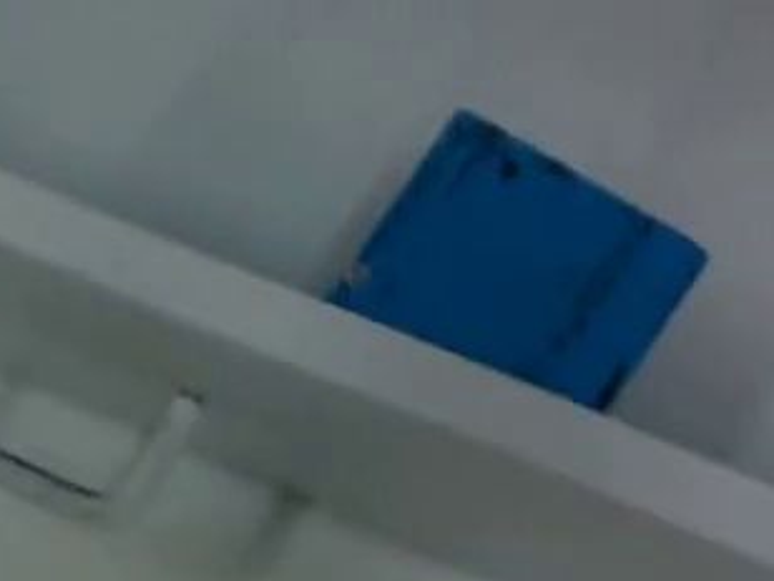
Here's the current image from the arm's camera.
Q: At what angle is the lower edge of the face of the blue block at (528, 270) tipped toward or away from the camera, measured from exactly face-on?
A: 24° toward
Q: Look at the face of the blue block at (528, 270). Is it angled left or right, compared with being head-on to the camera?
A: right
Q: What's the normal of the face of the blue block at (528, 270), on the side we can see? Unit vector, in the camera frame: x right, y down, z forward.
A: x=0.10, y=-0.39, z=-0.91
